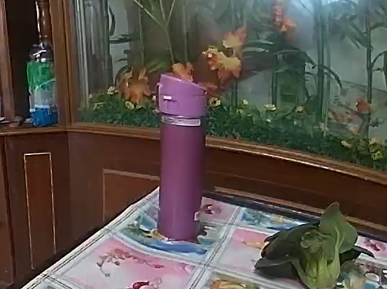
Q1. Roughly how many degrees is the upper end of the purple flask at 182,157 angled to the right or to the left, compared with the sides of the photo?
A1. 1 degree right

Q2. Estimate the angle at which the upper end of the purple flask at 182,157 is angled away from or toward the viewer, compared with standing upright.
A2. 0 degrees

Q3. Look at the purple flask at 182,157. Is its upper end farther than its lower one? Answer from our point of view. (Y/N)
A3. N

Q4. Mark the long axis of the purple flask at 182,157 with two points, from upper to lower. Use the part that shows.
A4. 181,74 and 178,240

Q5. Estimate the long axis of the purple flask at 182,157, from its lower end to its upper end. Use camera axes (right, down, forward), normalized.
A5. (0.05, -0.98, -0.21)

